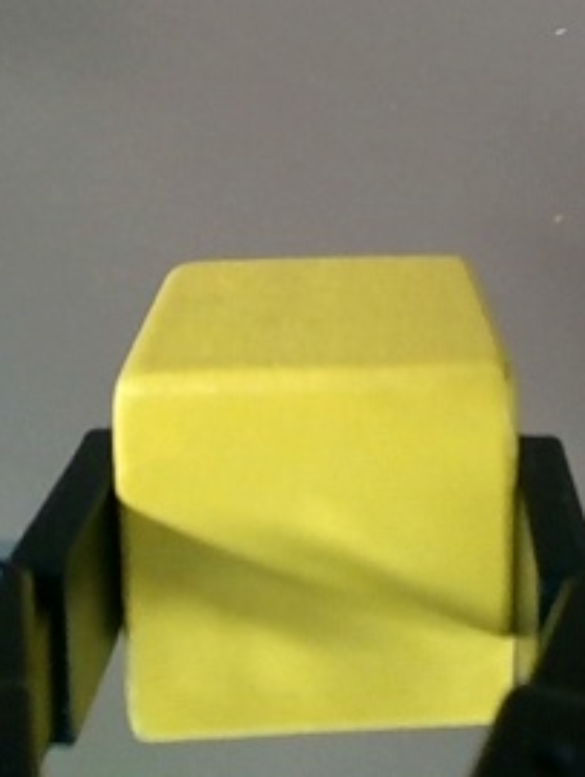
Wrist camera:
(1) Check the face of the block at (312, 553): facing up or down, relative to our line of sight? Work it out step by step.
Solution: Normal (right, down, forward): x=-0.02, y=0.36, z=-0.93
Result: down
